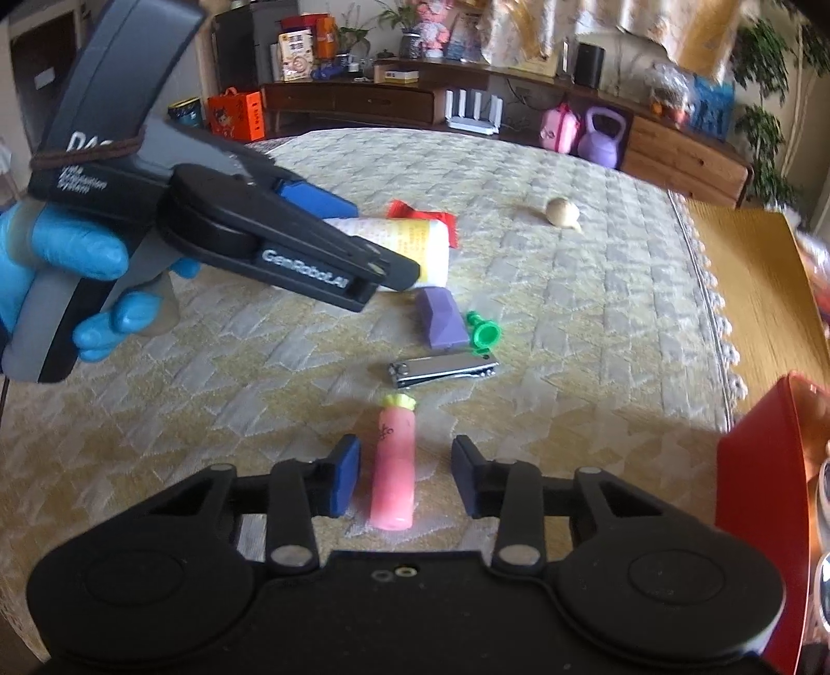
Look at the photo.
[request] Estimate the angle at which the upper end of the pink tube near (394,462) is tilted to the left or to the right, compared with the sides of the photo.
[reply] To the right by 2°.
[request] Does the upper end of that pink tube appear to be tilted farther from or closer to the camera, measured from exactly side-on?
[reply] Farther from the camera.
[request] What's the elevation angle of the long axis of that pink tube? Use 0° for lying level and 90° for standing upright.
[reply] 3°.
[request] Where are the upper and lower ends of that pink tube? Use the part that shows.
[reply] (396,393) and (392,531)
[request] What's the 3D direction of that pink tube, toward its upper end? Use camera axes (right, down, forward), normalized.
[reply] [0.00, -0.76, 0.65]
